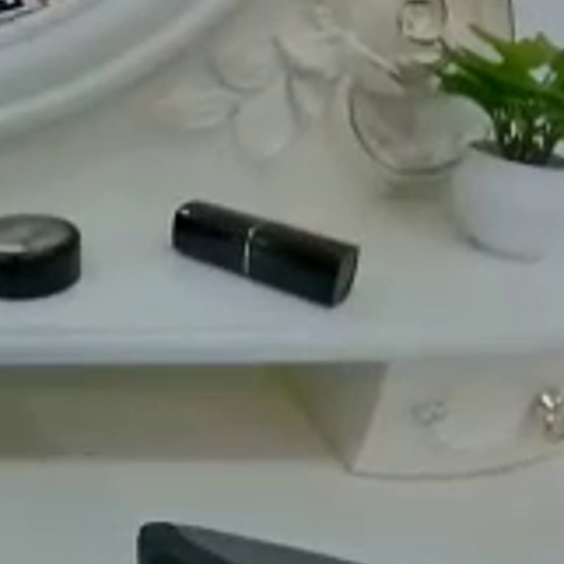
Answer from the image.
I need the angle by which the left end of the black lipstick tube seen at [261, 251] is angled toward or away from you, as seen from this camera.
away by 23 degrees
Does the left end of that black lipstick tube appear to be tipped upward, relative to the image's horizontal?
yes
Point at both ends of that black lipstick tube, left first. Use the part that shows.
[173, 222] and [352, 282]
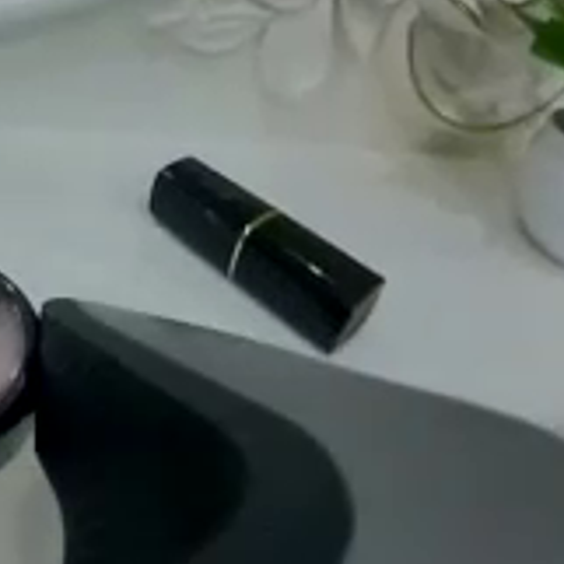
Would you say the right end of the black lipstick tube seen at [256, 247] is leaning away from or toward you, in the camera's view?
toward
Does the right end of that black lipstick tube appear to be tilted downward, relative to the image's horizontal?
yes
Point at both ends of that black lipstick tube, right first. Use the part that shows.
[363, 324] and [156, 175]
